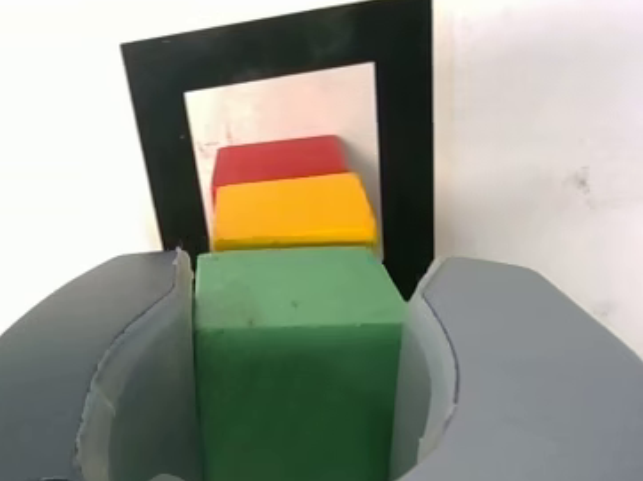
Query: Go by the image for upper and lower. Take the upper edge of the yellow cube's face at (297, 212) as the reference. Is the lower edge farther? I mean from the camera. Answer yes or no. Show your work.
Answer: Normal (right, down, forward): (-0.03, -0.90, -0.44)
Result: no
